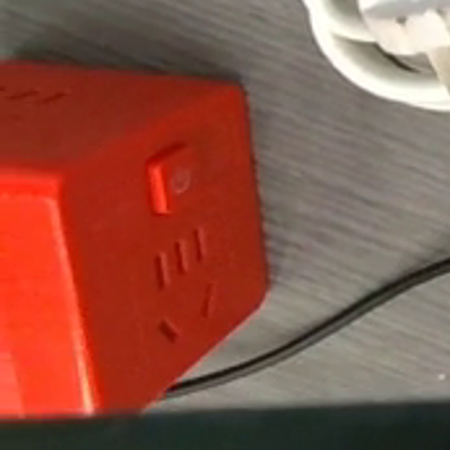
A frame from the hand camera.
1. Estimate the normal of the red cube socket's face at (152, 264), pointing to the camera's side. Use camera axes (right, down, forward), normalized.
x=0.84, y=0.11, z=-0.53
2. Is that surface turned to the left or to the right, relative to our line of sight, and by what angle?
To the right by 55 deg
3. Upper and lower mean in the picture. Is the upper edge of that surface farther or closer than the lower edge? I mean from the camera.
Closer
